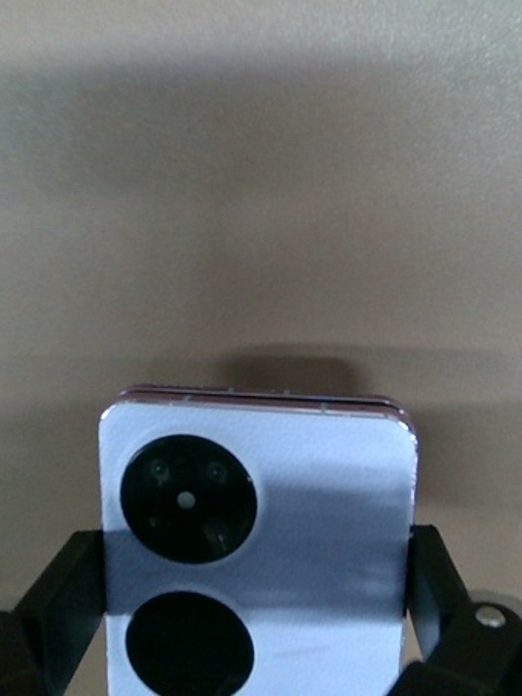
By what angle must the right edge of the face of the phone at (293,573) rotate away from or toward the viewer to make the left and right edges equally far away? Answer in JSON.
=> {"turn": "away", "degrees": 2}
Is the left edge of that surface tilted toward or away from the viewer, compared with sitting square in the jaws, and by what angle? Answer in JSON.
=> {"direction": "away", "degrees": 3}
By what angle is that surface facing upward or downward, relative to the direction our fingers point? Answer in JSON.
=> {"direction": "down", "degrees": 2}
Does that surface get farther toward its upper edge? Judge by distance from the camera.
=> no
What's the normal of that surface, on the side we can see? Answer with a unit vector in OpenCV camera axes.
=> x=-0.09, y=0.18, z=-0.98
